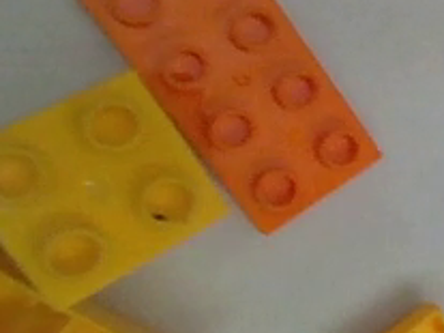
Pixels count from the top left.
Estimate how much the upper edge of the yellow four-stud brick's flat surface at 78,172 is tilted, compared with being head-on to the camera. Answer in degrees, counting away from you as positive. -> -2
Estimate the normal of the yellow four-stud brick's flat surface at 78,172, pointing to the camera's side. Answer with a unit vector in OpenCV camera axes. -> (0.08, 0.02, -1.00)
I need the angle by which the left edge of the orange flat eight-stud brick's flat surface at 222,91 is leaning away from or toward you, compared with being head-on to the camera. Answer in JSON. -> {"direction": "toward", "degrees": 7}
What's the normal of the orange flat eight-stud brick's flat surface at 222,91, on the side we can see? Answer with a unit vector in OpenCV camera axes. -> (0.11, -0.01, -0.99)
